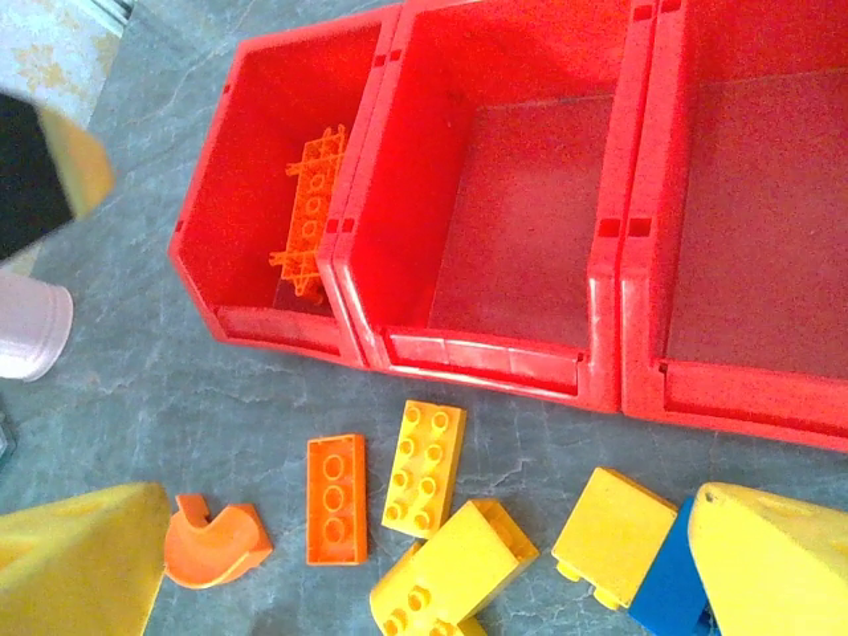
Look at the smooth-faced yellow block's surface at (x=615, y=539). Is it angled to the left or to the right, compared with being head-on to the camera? Left
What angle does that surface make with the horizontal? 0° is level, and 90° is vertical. 1 degree
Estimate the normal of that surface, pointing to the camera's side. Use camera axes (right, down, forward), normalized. (-0.46, -0.27, -0.85)
